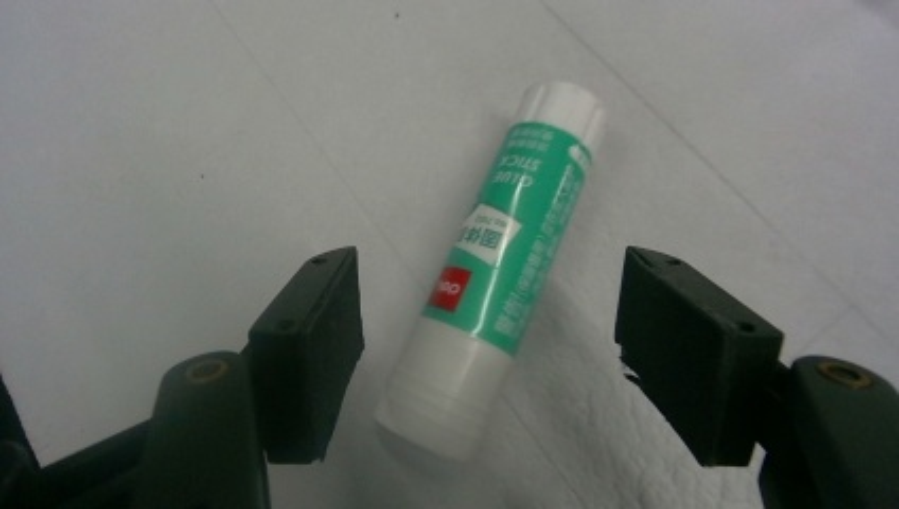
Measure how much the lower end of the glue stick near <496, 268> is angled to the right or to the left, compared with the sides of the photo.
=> 22° left
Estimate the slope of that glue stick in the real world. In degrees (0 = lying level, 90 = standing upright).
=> 4°
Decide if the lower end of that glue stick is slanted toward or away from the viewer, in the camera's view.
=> toward
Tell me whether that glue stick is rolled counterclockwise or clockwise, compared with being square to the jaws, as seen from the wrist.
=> CW
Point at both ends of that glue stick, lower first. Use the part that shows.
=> <420, 452> and <571, 82>
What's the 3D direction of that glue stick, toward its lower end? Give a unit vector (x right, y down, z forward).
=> [-0.39, 0.91, -0.17]
